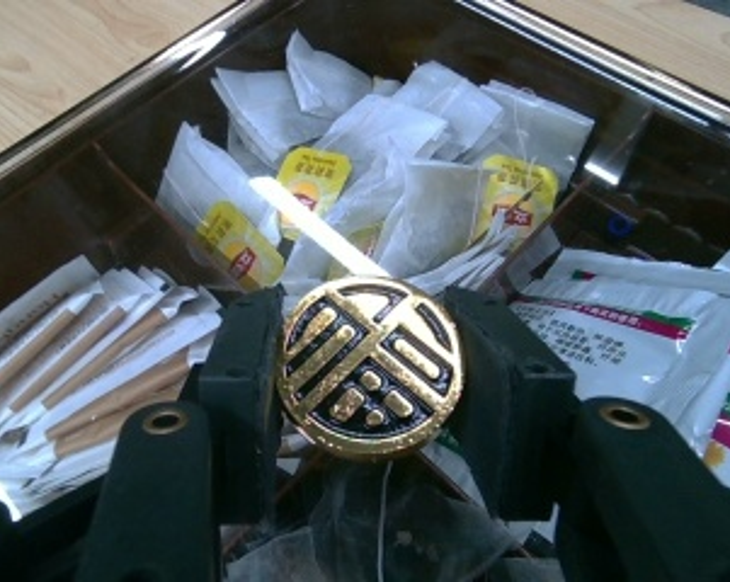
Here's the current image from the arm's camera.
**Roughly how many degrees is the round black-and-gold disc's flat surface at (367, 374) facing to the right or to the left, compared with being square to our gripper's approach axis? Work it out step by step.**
Normal (right, down, forward): x=-0.01, y=-0.42, z=-0.91
Fingers: x=-0.09, y=-0.31, z=0.95
Result: 8 degrees to the left.

